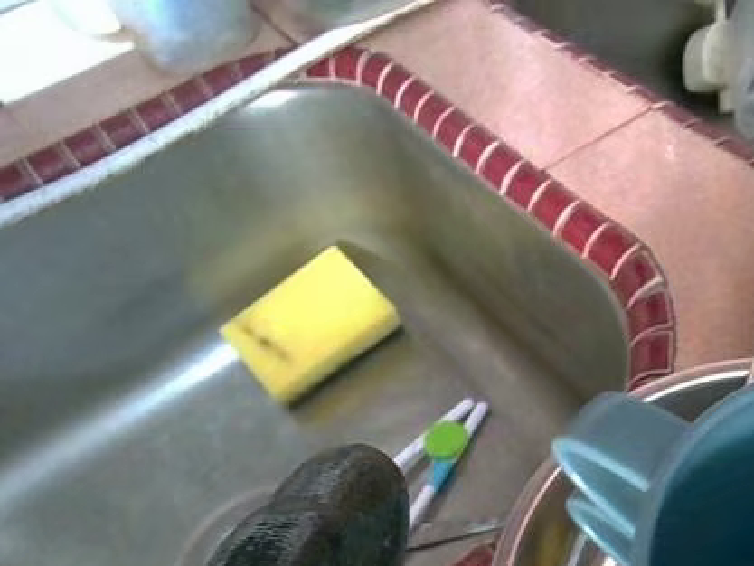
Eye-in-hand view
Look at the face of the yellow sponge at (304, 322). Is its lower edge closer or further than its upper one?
Closer.
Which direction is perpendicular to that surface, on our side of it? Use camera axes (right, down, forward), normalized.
[-0.19, -0.46, -0.87]
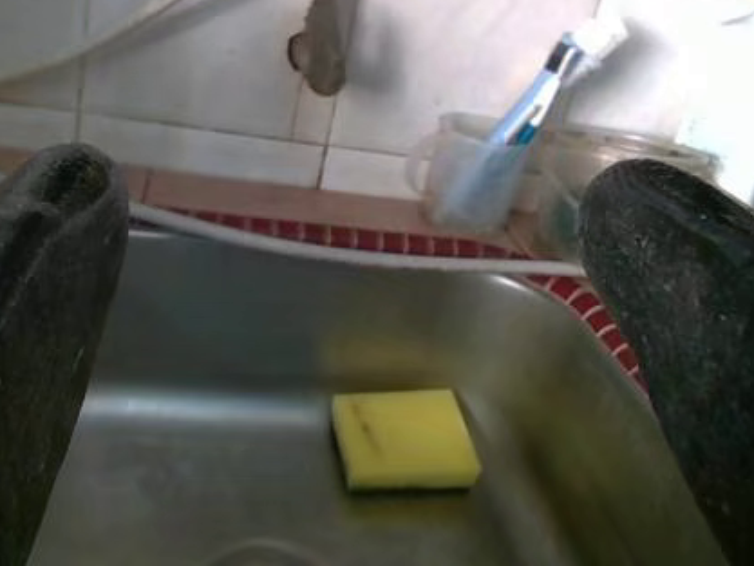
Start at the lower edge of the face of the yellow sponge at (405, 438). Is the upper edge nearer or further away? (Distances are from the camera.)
Further away.
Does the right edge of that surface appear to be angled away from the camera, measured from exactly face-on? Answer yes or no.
Yes.
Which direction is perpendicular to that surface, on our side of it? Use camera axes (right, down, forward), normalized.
[0.22, -0.64, -0.74]
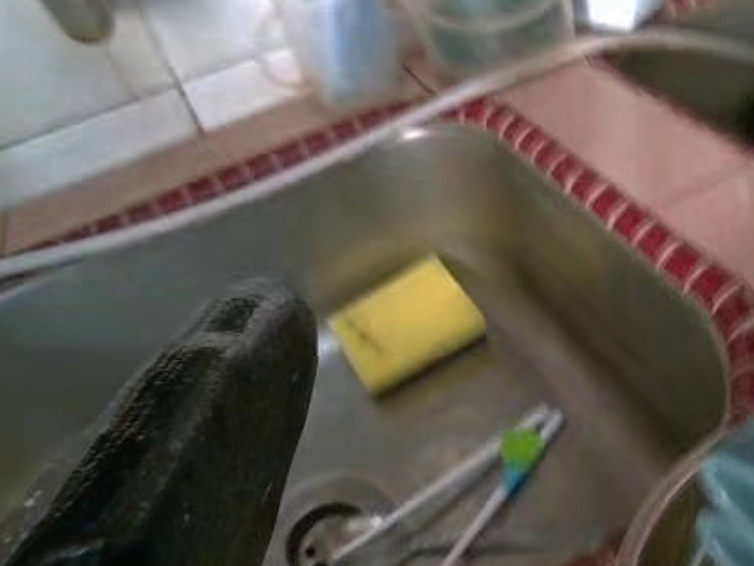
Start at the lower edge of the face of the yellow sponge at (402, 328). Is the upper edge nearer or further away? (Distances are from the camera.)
Further away.
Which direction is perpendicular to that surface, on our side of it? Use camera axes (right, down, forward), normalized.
[-0.20, -0.48, -0.85]
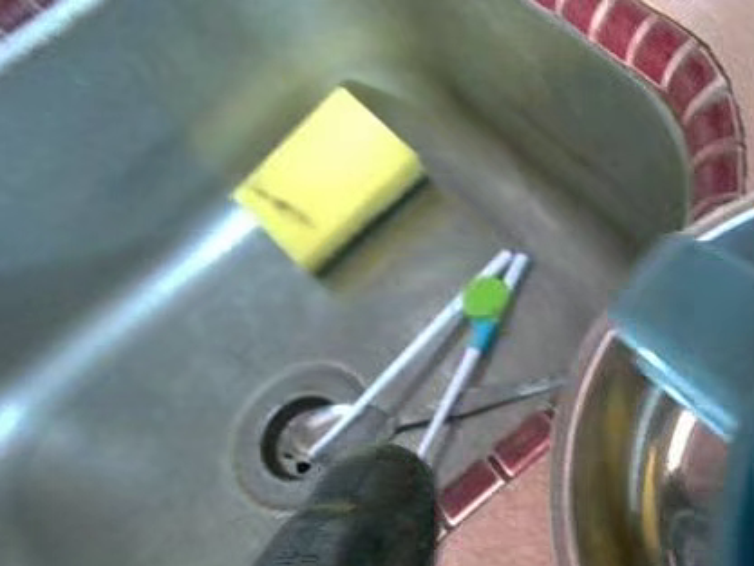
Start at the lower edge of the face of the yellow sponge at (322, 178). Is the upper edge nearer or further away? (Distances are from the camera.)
Further away.
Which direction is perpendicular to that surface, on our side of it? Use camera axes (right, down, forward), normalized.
[-0.27, -0.24, -0.93]
